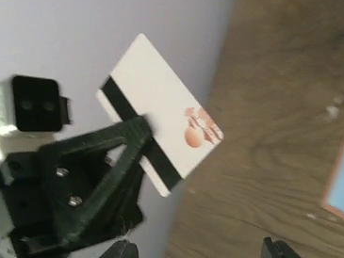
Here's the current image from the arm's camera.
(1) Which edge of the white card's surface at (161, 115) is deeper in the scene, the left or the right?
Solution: the left edge
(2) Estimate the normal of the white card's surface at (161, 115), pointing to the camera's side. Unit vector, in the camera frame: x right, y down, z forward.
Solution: x=-0.62, y=0.02, z=-0.79
